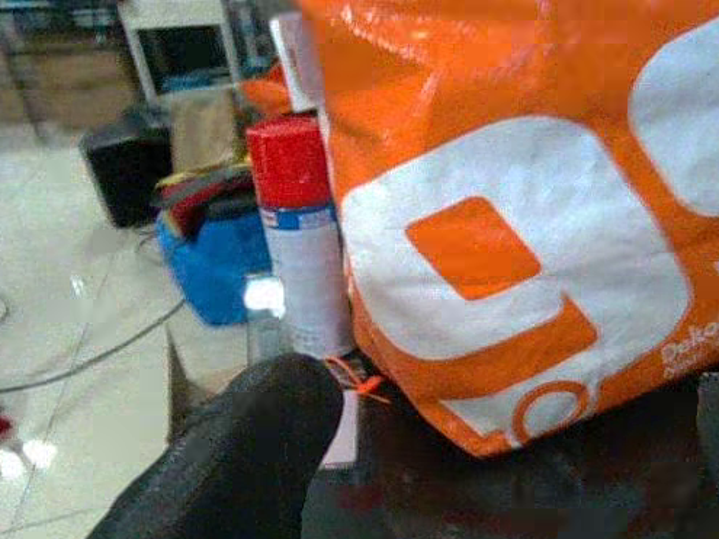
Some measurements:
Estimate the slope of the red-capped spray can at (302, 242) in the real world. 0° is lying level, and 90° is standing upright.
86°.
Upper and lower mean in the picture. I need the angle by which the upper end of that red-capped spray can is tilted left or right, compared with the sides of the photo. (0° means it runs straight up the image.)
10° left.
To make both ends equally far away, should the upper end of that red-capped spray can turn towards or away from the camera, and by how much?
Turn it 23° away from the camera.
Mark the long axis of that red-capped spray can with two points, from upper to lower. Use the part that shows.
(280, 117) and (323, 358)
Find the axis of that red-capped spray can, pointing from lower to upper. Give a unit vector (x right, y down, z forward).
x=-0.10, y=-0.90, z=-0.42
